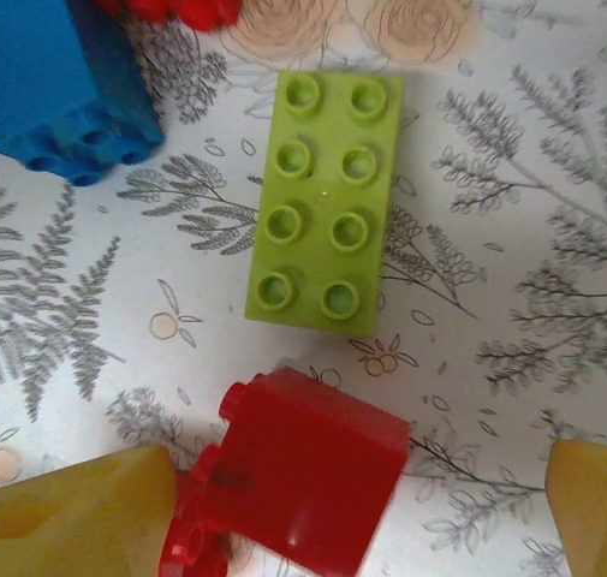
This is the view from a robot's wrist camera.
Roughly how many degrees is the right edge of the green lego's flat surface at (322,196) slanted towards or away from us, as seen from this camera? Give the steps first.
Normal (right, down, forward): (-0.25, -0.06, -0.97)
Result: 12 degrees towards us
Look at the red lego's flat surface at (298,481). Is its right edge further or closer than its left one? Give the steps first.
Normal (right, down, forward): (-0.20, -0.07, -0.98)
Result: closer
